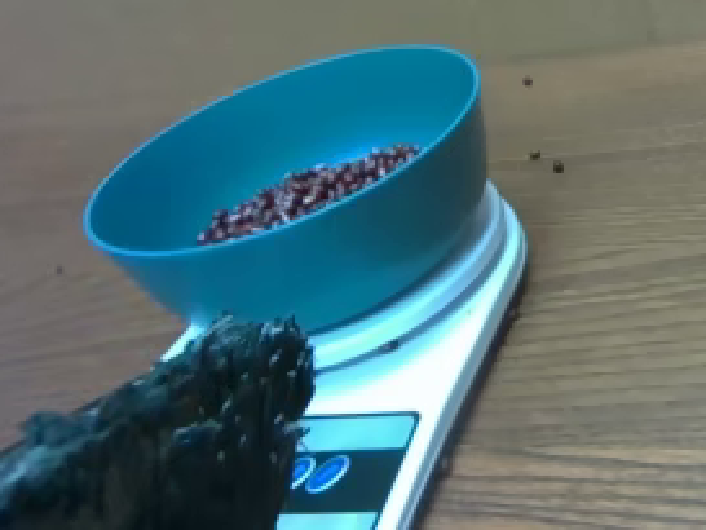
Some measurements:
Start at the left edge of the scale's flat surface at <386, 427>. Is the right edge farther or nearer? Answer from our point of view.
Nearer.

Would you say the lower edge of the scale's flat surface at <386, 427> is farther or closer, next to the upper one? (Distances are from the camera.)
Closer.

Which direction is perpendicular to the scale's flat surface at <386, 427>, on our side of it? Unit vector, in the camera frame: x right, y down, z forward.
[-0.39, -0.72, -0.57]

